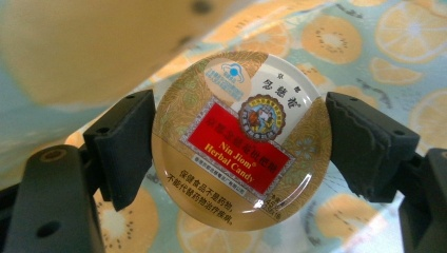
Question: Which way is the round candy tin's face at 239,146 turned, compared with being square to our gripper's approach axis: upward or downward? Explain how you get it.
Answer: Normal (right, down, forward): (0.05, 0.04, -1.00)
Fingers: (0.00, -0.30, 0.95)
Result: Up.

